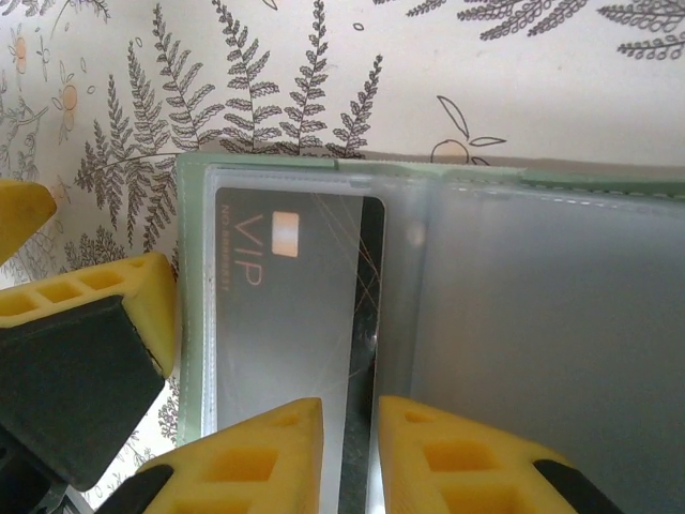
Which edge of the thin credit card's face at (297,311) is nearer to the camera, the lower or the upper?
upper
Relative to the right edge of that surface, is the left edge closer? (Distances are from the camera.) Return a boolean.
false
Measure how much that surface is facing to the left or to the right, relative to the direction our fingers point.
35° left
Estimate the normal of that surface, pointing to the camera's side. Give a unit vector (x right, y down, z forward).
(-0.55, 0.09, -0.83)
